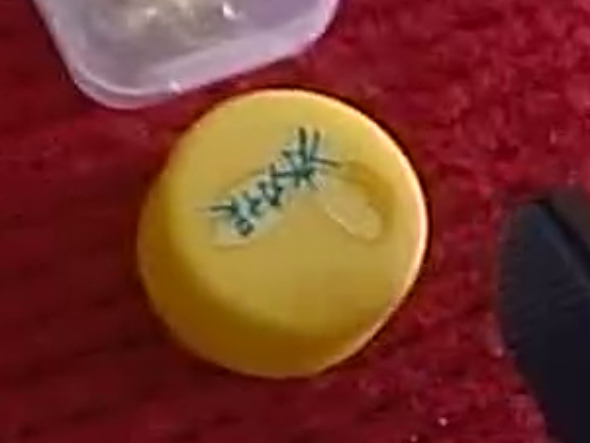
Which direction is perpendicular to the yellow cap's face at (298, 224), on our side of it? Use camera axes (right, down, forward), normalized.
x=0.27, y=-0.39, z=-0.88
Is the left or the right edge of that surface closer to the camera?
left
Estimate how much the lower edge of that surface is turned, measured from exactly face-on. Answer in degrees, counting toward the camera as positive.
24
